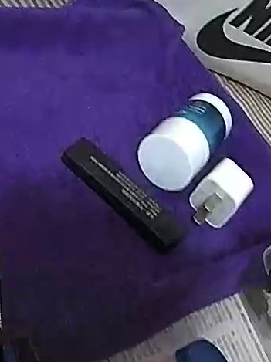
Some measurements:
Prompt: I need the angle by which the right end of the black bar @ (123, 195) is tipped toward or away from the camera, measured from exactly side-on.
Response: toward the camera by 7 degrees

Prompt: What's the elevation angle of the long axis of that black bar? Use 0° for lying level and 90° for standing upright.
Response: 2 degrees

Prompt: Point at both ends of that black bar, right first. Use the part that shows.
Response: (175, 247) and (69, 144)

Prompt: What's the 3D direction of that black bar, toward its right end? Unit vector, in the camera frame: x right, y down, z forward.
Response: (0.73, 0.68, -0.12)

